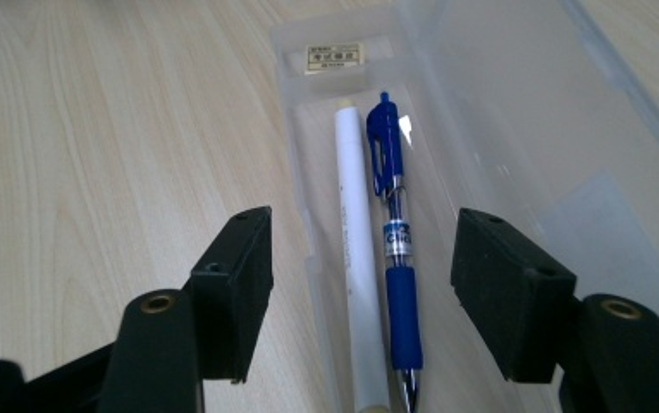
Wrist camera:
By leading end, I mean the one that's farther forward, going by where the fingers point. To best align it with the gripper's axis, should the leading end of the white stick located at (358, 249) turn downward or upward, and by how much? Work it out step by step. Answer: Ends: upper (344, 100); lower (373, 412)
Axis, lower to upper (right, down, forward): (-0.06, -0.90, 0.43)
Fingers: (-0.01, -0.31, 0.95)
Result: Turn it downward by 47°
